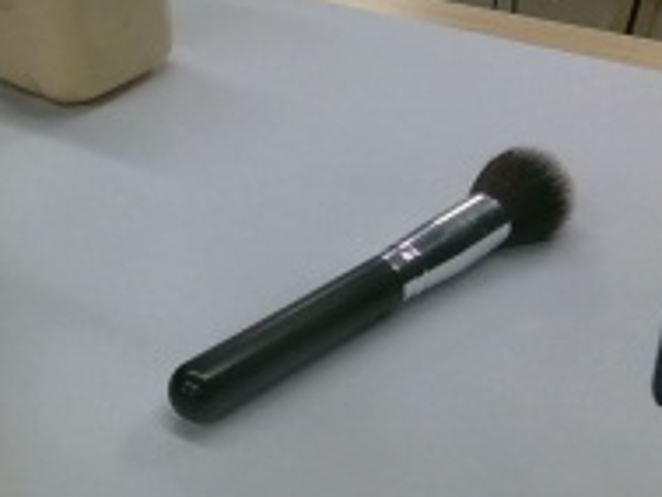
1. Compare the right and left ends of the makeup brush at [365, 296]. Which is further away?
right
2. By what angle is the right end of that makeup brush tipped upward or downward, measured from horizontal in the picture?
up by 31 degrees
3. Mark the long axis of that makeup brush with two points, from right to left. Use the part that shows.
[565, 174] and [176, 411]
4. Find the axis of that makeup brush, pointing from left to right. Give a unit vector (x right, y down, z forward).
(0.73, -0.41, 0.55)
